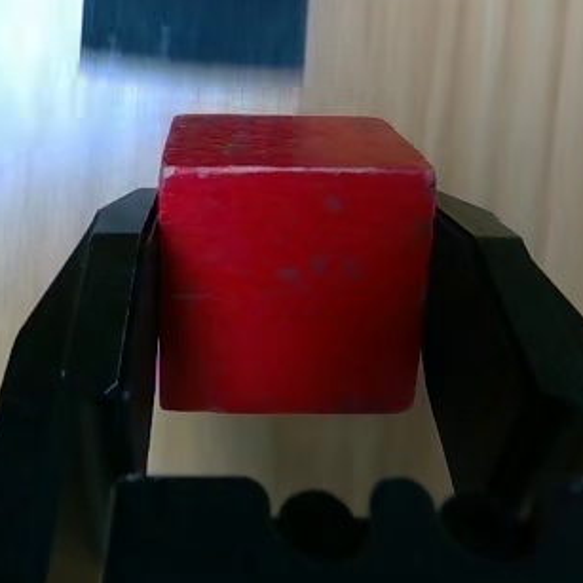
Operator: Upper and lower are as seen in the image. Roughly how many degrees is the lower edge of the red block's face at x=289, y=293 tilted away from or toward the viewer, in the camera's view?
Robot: Away by 25 degrees
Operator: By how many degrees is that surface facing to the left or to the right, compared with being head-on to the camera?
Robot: Right by 6 degrees
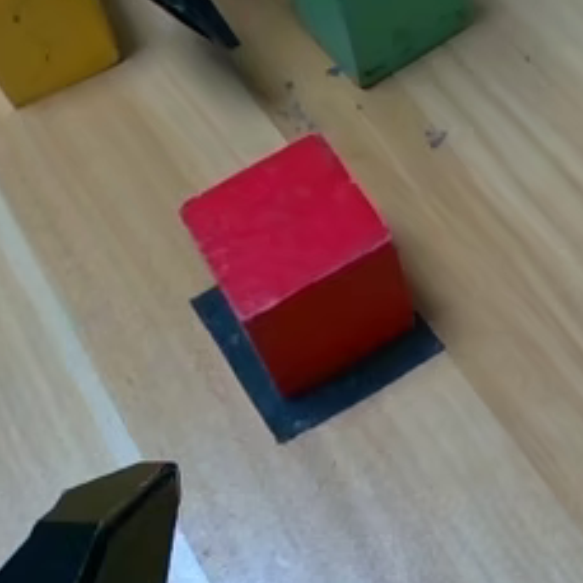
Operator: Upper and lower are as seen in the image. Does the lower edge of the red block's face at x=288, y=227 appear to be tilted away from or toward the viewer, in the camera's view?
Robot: Toward
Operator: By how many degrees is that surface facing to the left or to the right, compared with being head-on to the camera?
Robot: Left by 16 degrees
